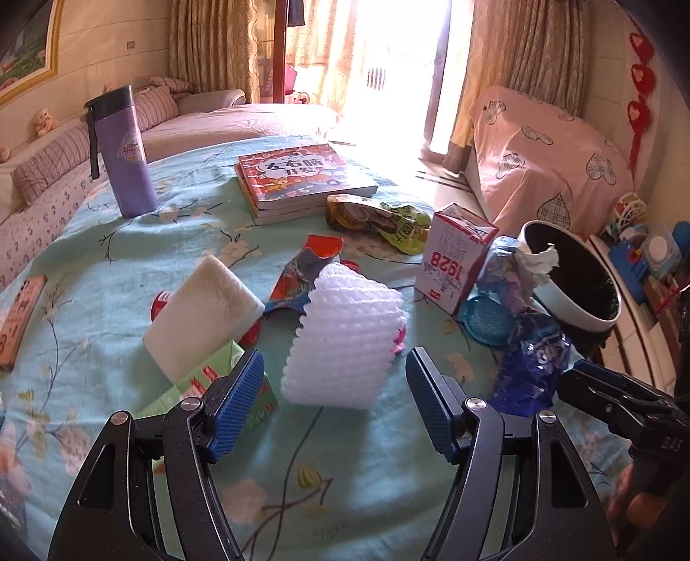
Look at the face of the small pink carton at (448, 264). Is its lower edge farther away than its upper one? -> Yes.
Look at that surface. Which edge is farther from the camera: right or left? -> Left.
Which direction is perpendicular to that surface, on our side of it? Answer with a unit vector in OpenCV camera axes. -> (-0.74, 0.47, -0.48)
